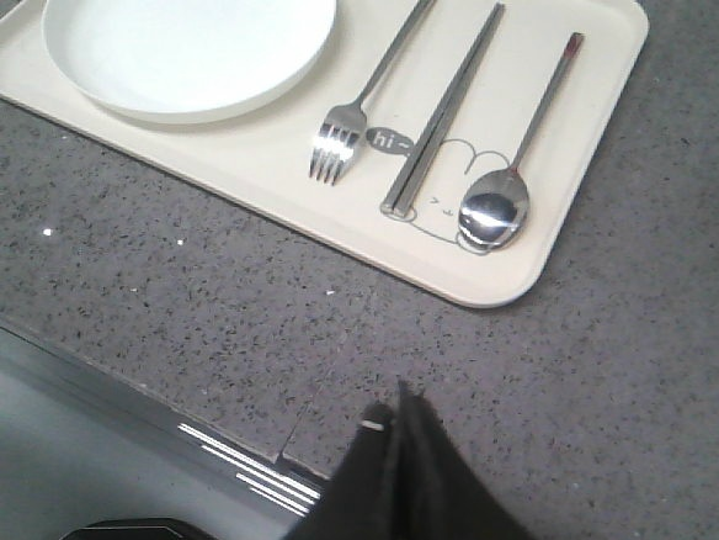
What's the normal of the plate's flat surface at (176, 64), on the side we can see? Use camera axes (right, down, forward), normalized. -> [-0.02, -0.48, -0.88]
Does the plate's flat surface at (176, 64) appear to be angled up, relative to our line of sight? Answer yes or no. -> yes
